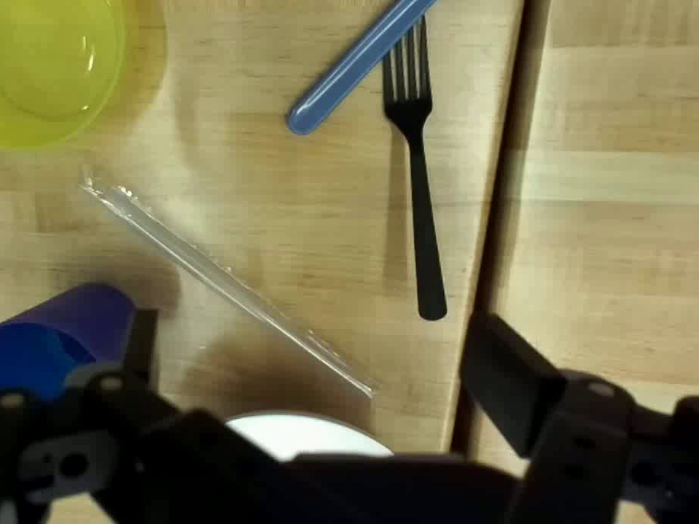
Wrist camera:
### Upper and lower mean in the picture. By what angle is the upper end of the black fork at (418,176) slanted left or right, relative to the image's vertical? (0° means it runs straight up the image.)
7 deg left

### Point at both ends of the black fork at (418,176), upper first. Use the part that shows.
(400,23) and (436,320)

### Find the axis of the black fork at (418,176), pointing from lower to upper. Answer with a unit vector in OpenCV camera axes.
(-0.11, -0.99, 0.05)

